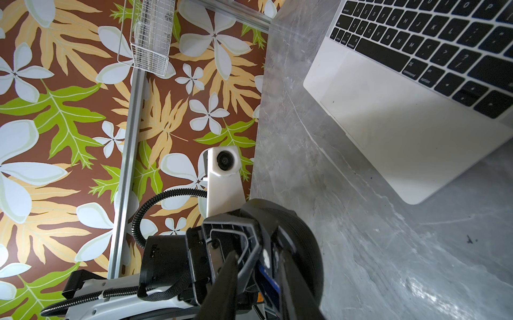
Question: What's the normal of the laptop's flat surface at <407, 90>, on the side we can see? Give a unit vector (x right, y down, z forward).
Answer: (-0.93, -0.10, -0.35)

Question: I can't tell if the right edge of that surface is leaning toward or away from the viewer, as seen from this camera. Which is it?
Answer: Toward.

